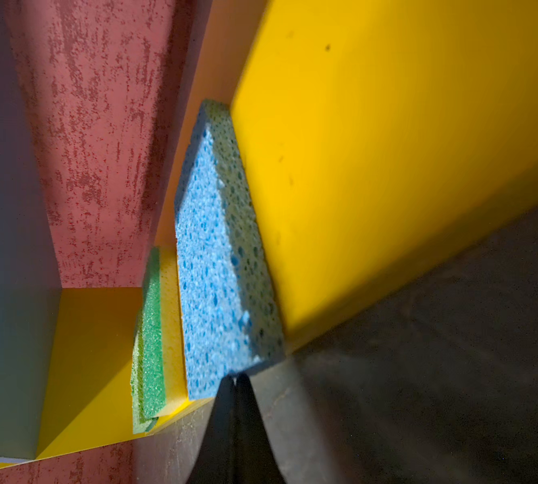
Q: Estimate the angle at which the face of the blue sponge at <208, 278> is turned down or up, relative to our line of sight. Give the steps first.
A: Normal (right, down, forward): (-0.83, -0.05, -0.55)
Result: 1 deg up
